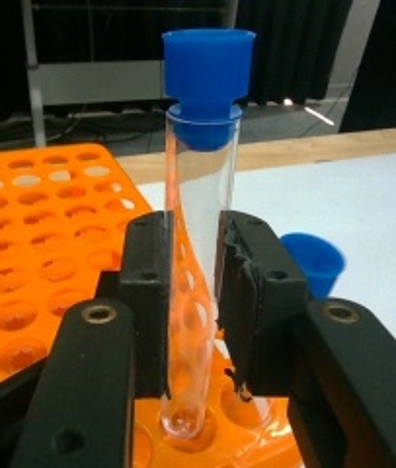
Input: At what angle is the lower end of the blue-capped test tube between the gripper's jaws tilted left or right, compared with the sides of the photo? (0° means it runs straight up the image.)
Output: Left by 3 degrees.
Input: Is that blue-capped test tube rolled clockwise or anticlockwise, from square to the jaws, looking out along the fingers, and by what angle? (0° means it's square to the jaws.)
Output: 0 degrees.
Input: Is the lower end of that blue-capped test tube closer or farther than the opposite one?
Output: Farther.
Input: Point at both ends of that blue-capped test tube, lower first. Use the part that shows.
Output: x=184, y=438 and x=208, y=29
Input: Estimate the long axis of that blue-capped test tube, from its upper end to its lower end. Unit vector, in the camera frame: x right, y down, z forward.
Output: [-0.05, 0.87, 0.50]
